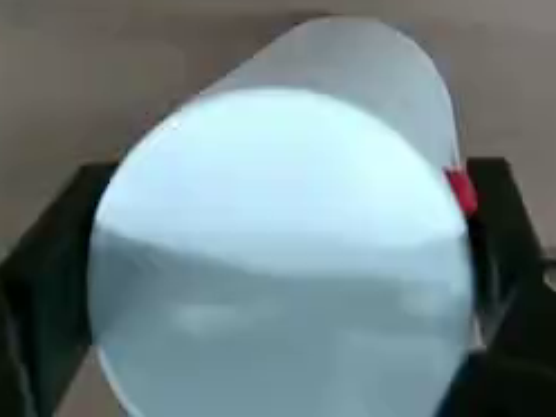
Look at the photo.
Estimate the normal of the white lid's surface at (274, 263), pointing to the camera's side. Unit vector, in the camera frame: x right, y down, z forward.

(-0.15, 0.37, -0.91)

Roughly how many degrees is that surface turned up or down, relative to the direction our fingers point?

up by 5°

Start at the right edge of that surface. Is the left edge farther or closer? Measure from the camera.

farther

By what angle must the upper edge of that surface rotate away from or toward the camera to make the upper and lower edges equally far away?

turn it away from the camera by 25°

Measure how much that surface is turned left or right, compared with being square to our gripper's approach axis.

left by 4°

